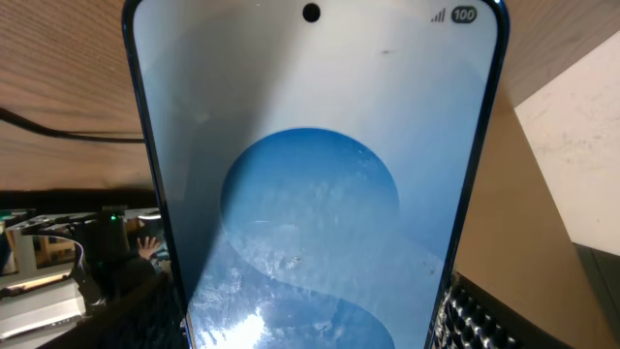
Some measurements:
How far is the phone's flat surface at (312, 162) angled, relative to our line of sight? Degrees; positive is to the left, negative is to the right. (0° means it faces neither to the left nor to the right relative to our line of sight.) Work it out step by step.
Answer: Normal (right, down, forward): (-0.04, 0.40, -0.92)
Result: 2
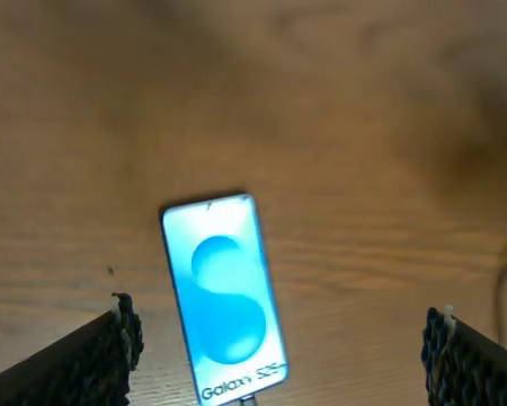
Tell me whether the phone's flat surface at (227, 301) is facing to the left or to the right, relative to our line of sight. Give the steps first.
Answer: Normal (right, down, forward): (0.27, -0.06, -0.96)
Result: right
